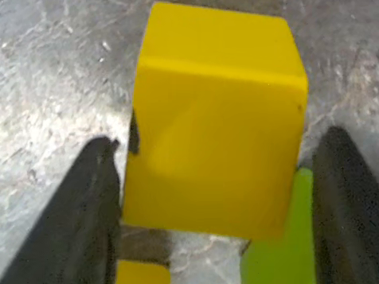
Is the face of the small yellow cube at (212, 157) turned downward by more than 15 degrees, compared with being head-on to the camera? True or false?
true
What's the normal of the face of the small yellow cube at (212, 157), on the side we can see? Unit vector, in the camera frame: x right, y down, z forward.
[-0.01, 0.48, -0.88]
